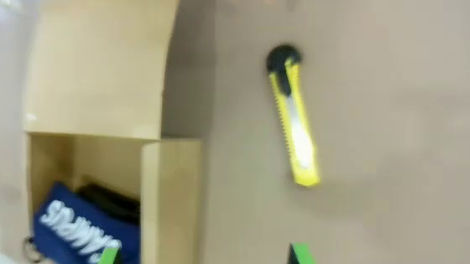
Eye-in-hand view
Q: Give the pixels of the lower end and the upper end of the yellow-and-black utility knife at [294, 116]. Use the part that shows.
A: [307, 187] and [277, 45]
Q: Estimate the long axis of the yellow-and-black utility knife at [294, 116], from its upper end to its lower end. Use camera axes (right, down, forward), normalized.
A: [0.20, 0.98, -0.04]
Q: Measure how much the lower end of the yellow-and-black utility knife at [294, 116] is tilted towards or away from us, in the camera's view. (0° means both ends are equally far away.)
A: Towards by 3°.
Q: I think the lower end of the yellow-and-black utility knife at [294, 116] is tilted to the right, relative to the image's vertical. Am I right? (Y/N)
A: Y
